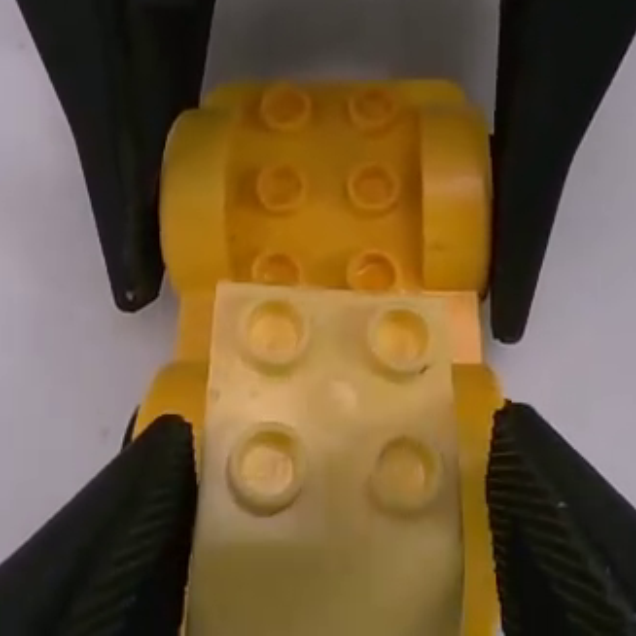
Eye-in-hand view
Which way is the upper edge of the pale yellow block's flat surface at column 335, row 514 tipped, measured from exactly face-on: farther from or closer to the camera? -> farther
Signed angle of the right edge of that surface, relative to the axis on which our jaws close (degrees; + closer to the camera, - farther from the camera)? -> -2
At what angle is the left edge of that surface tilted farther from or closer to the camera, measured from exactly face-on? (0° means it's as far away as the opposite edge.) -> closer by 1 deg
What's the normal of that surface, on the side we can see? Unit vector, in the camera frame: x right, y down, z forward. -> [-0.01, -0.40, -0.92]
